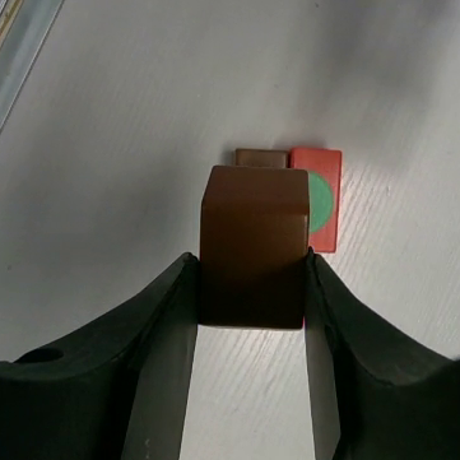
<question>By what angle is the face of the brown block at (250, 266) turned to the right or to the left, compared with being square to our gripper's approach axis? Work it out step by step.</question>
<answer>Normal (right, down, forward): x=-0.09, y=0.26, z=-0.96
Fingers: x=0.06, y=-0.80, z=0.60
Result: 0°.</answer>
